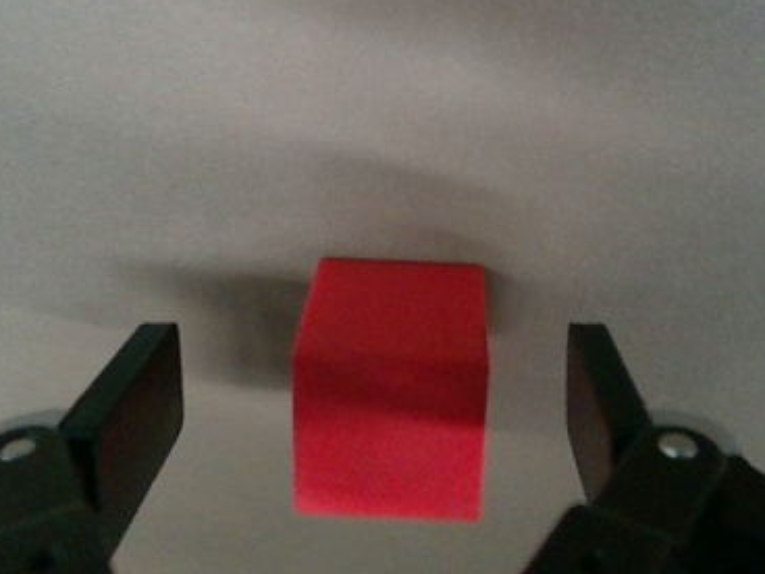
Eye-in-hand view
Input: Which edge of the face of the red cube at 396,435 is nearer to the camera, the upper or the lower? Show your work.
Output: Normal (right, down, forward): (-0.07, 0.38, -0.92)
Result: upper
